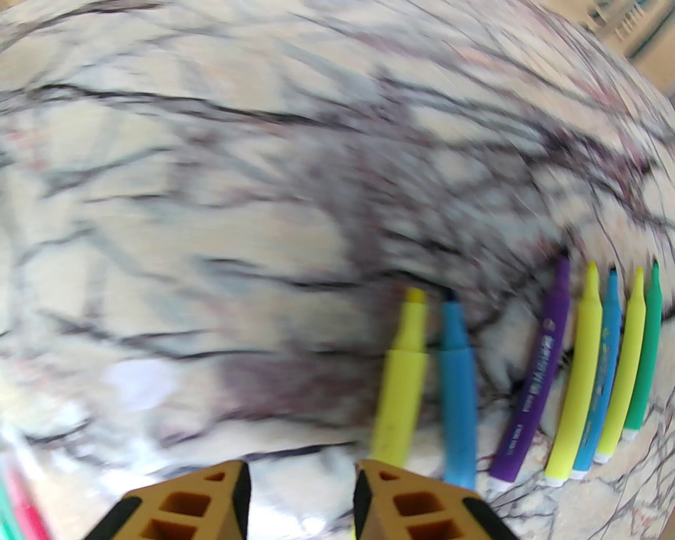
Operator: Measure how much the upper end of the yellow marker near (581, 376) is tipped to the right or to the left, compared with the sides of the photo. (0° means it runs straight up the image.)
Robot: to the right by 9 deg
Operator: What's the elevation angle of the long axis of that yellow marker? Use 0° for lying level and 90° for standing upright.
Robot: 1 deg
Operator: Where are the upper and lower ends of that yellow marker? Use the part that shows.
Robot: (589, 262) and (554, 486)
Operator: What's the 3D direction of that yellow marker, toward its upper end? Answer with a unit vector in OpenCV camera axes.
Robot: (0.19, -0.96, 0.23)
